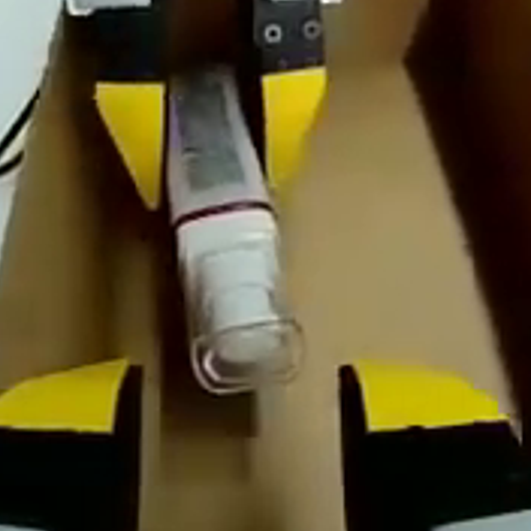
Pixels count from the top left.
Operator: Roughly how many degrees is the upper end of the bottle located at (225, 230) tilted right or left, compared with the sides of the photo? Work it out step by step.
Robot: Ends: upper (199, 70); lower (252, 390)
Result: 9 degrees left
